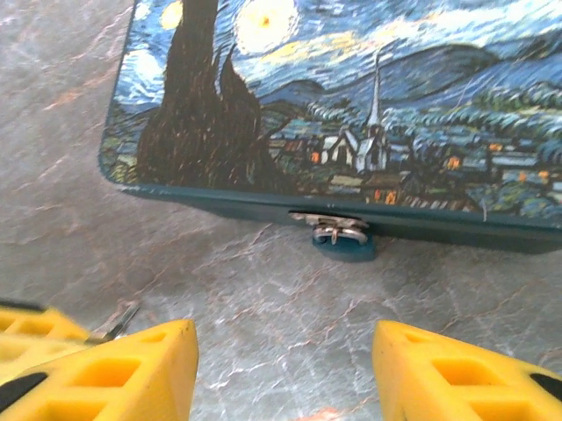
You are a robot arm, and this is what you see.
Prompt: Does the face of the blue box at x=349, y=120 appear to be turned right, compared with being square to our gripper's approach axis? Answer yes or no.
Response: no

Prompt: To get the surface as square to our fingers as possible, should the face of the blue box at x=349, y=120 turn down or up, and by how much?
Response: turn it down by 37 degrees

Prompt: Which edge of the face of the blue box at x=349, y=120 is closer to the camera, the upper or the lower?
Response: lower

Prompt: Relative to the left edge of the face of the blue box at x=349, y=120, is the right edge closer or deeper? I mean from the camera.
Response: closer

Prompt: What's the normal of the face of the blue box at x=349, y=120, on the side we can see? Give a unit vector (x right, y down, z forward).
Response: [-0.34, -0.18, -0.92]

